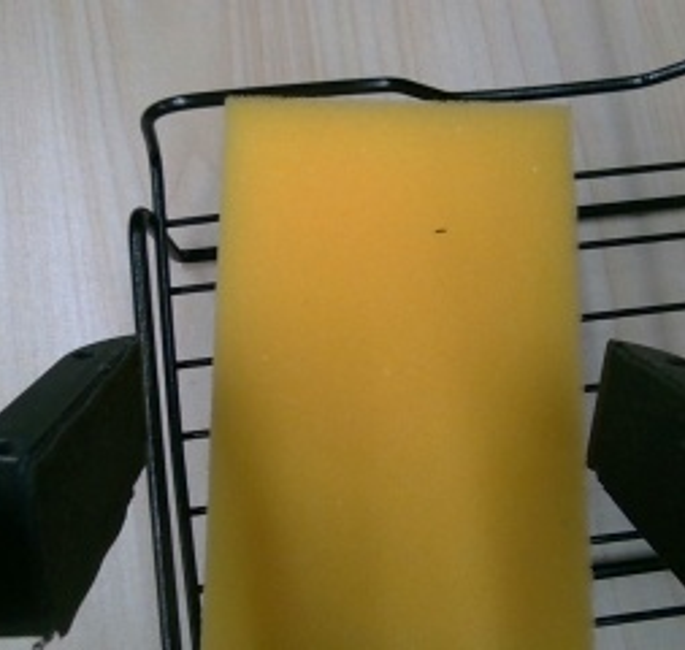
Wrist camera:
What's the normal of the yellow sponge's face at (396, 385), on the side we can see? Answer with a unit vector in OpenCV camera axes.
(0.03, -0.13, -0.99)

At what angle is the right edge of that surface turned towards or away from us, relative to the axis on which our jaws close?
towards by 2 degrees

